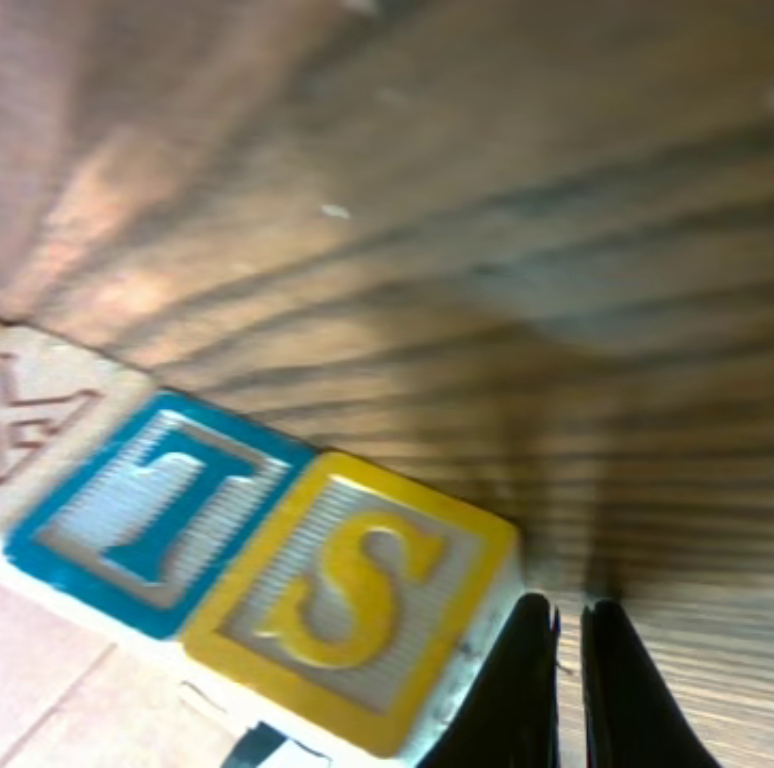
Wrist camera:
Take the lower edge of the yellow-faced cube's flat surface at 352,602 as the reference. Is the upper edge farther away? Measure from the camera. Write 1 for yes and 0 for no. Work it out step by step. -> Normal (right, down, forward): x=-0.22, y=-0.56, z=-0.80
Result: 1
